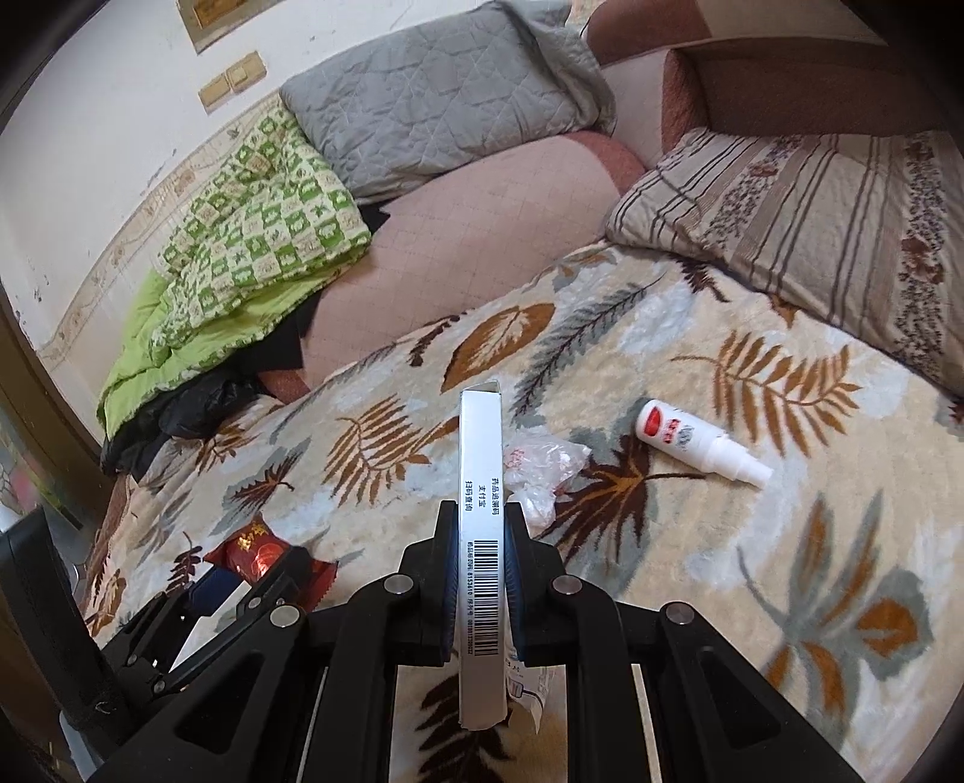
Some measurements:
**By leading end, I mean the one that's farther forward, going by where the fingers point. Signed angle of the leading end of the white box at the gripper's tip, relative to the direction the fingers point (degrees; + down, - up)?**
-53

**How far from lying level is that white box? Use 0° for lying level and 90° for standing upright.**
25 deg

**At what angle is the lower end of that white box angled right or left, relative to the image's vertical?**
right by 1 deg

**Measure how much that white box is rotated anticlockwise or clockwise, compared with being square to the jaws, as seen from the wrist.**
anticlockwise by 1 deg

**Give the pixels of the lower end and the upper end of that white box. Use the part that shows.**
[483, 731] and [479, 382]

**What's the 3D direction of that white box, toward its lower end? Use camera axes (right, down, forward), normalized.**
x=0.02, y=0.90, z=-0.44

